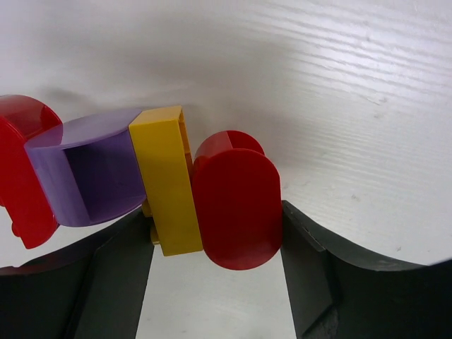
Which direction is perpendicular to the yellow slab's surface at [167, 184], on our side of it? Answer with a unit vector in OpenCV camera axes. (0.11, 0.36, -0.93)
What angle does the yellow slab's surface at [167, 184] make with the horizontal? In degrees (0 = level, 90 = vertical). 15°
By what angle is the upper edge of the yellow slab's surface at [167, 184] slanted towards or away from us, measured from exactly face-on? 24° towards us
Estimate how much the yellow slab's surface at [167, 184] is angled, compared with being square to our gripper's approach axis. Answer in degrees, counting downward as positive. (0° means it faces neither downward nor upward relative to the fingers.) -28
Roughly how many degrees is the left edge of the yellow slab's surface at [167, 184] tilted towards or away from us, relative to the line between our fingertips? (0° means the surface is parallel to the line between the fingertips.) 6° towards us
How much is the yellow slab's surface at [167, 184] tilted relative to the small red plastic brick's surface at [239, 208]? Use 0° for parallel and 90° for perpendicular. 3°
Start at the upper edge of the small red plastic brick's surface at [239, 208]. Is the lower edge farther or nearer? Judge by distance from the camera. Farther
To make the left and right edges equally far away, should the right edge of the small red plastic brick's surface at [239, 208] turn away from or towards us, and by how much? Turn it 7° towards us
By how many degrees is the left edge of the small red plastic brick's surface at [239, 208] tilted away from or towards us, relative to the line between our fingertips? 4° towards us
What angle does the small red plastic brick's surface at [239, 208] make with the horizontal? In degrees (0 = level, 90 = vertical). 13°
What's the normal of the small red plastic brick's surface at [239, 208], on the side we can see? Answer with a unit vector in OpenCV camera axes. (0.06, 0.33, -0.94)
